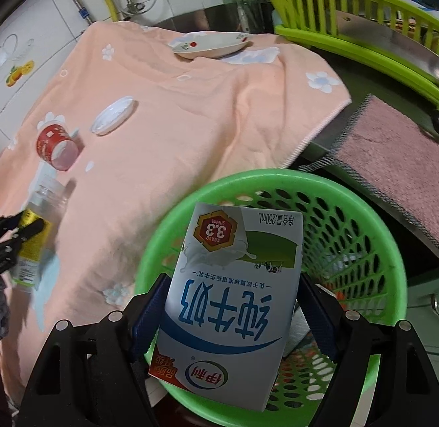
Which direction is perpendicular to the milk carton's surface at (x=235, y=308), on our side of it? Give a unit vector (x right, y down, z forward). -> [-0.19, -0.46, -0.87]
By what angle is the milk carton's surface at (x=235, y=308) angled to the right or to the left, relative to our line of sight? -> 7° left
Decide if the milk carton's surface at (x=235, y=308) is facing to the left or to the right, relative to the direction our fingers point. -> left
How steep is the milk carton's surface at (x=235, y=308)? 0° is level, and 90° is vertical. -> 5°
